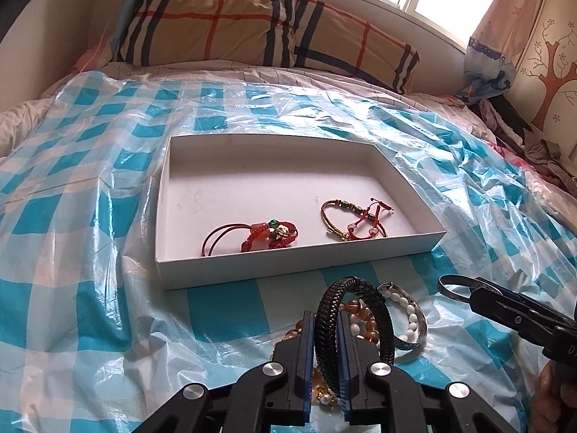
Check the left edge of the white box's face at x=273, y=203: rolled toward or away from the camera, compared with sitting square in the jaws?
Toward
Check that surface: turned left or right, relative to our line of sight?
Right
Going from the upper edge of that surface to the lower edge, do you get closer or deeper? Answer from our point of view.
Closer
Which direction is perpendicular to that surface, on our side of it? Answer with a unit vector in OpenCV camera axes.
x=0.21, y=-0.71, z=-0.67
